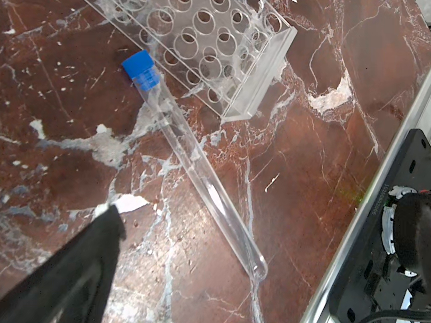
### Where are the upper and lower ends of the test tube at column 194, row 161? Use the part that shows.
column 134, row 54 and column 262, row 280

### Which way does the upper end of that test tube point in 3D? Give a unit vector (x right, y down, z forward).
x=-0.50, y=-0.80, z=-0.33

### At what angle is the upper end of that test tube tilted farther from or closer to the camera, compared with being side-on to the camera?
closer by 19 degrees

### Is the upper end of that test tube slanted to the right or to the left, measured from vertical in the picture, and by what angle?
left by 30 degrees

